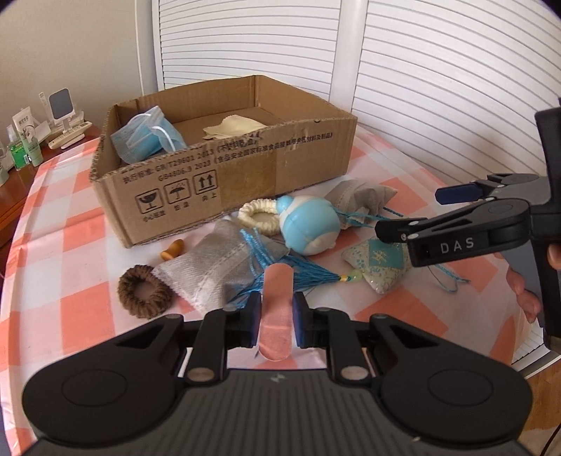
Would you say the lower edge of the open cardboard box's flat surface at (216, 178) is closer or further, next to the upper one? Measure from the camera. further
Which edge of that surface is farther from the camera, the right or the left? the right edge
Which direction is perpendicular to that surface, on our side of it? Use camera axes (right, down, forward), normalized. (0.50, 0.63, -0.59)
